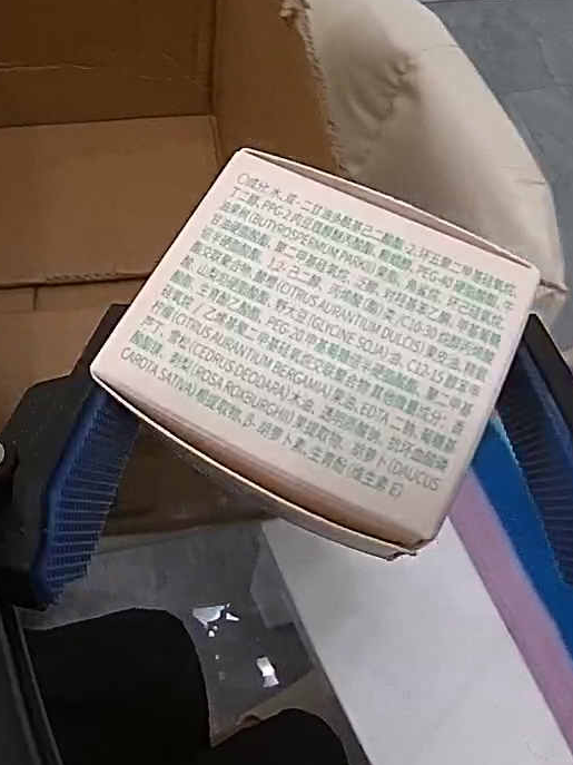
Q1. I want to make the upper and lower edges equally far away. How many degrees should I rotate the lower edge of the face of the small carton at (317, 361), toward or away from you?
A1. turn it away from me by 18°

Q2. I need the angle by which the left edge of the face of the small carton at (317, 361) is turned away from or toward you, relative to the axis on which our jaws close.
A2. away from me by 3°

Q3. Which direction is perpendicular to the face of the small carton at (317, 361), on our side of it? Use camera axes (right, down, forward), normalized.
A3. (-0.08, -0.29, -0.95)

